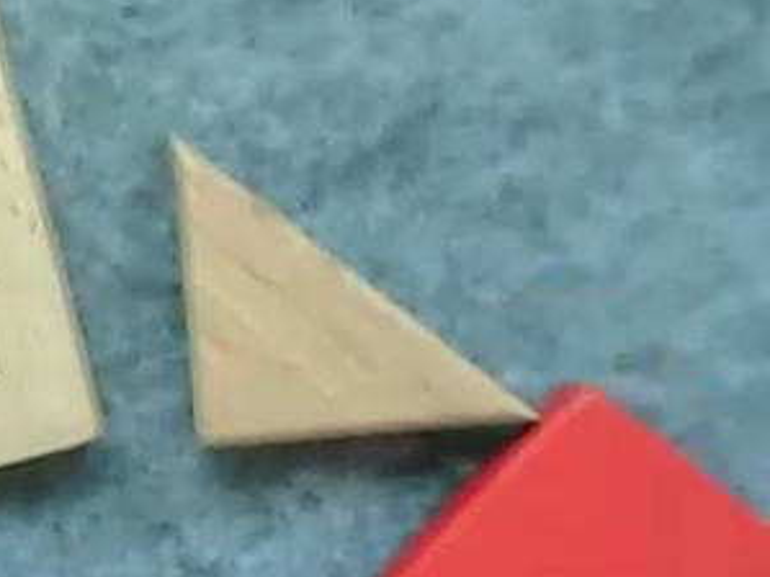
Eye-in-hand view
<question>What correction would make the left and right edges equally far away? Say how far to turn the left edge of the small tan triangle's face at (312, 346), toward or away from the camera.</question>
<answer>turn it away from the camera by 3 degrees</answer>
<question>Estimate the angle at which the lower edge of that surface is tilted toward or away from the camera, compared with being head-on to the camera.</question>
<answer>toward by 3 degrees</answer>
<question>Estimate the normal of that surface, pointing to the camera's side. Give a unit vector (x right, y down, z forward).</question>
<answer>(0.10, -0.11, -0.99)</answer>
